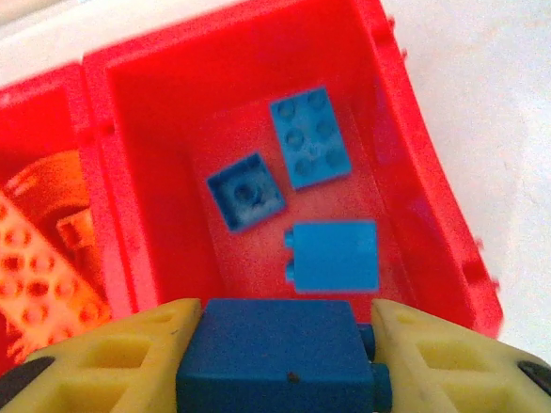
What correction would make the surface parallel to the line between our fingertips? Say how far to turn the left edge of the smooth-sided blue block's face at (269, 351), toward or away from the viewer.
0°

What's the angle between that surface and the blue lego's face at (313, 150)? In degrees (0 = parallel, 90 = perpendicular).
73°

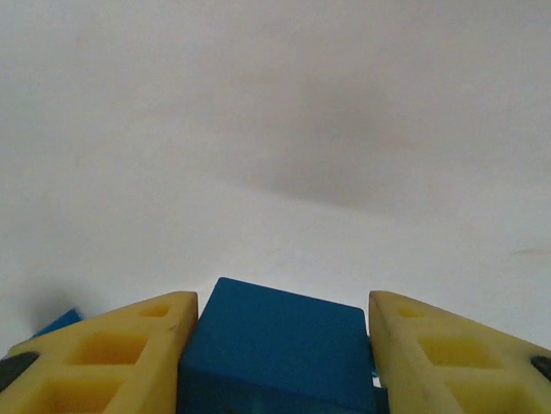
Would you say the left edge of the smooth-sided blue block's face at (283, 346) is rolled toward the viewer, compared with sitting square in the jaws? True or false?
True

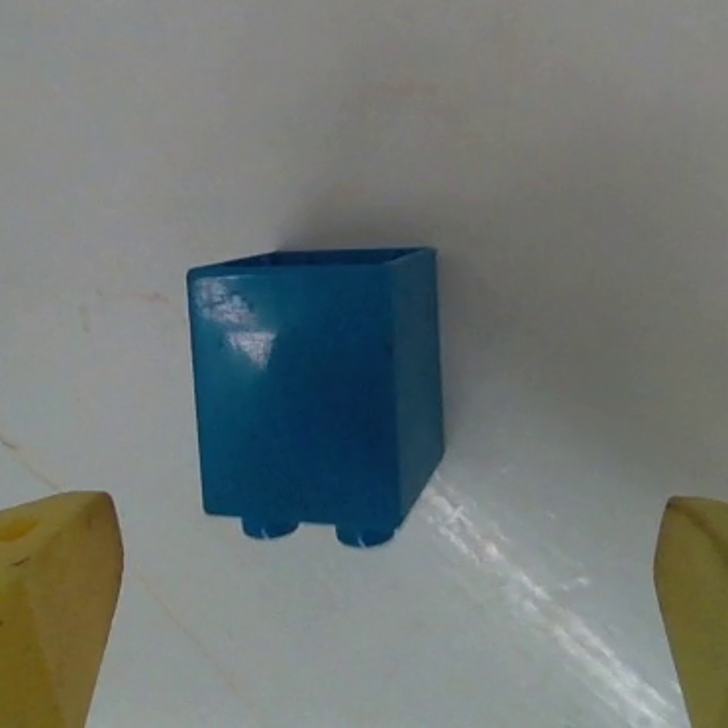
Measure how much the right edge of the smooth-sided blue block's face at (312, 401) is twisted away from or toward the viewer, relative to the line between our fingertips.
15° toward

